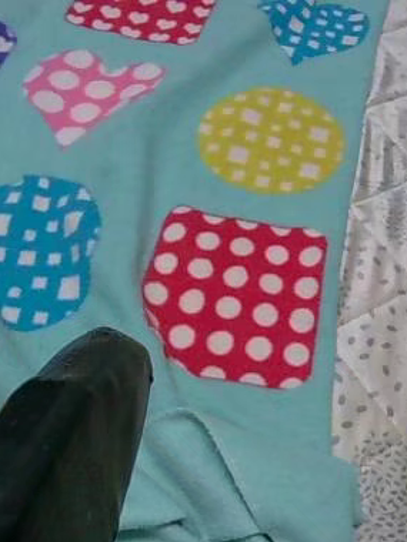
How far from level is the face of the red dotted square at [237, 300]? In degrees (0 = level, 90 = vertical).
1 degree

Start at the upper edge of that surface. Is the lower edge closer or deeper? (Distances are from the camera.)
closer

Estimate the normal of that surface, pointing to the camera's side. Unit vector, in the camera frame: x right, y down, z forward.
x=0.02, y=-0.56, z=-0.83

